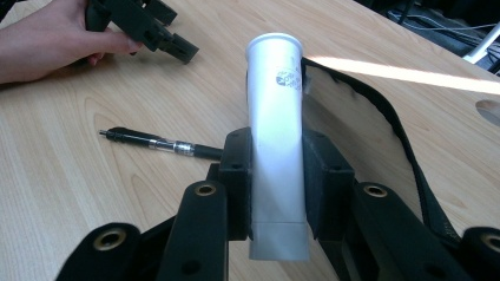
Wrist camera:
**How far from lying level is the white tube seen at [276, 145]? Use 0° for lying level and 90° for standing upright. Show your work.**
Ends: lower [282, 260]; upper [270, 33]
Axis, upper to lower (right, down, forward): (0.02, 0.96, -0.28)
Up: (0.08, -0.59, -0.80)
Result: 20 deg

